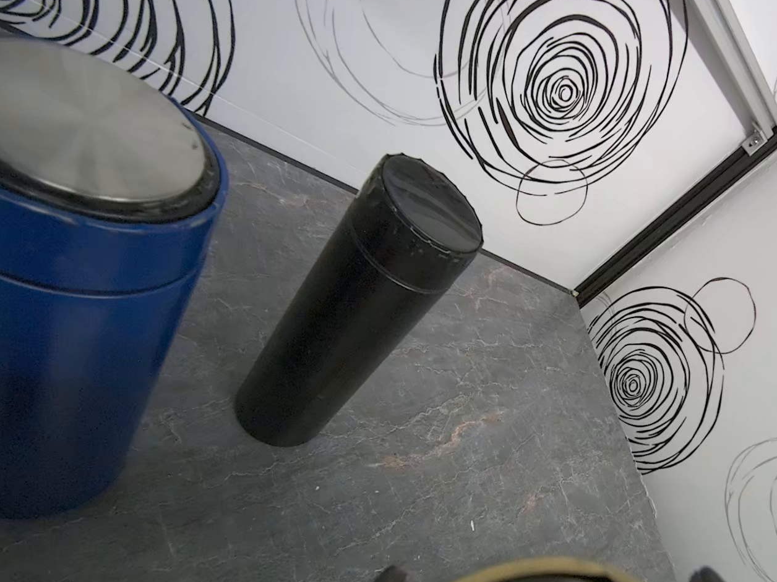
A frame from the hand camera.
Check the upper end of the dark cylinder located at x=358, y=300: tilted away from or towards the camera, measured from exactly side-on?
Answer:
towards the camera
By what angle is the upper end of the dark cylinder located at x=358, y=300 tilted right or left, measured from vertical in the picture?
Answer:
right by 34°
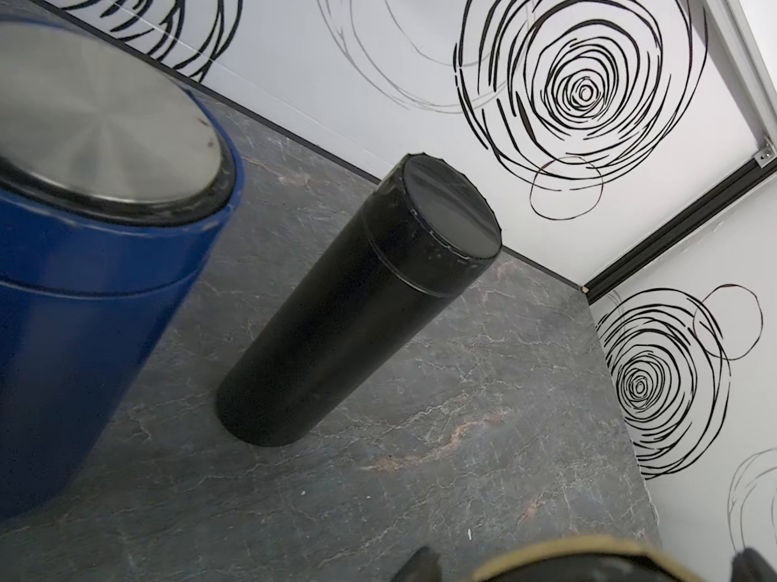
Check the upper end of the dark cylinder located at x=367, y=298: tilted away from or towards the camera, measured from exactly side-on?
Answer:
towards the camera
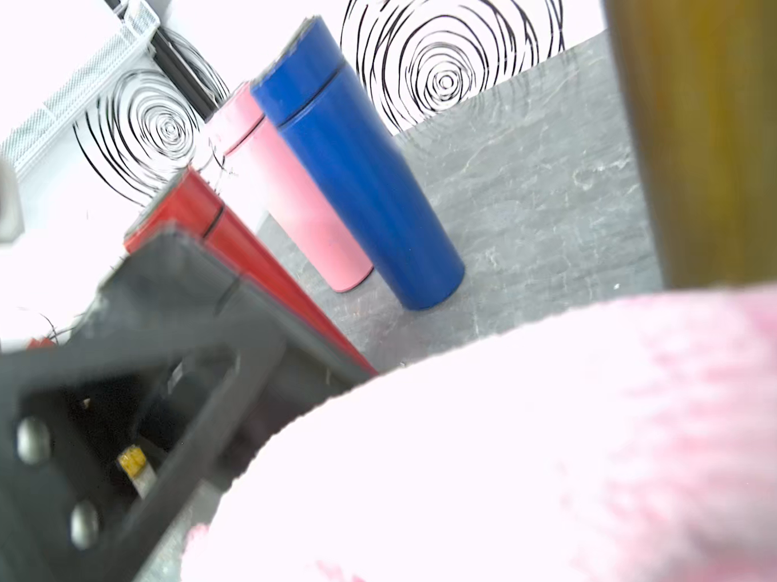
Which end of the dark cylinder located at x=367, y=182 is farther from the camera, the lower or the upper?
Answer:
the lower end
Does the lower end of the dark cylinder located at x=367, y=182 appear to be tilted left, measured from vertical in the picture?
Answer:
nope
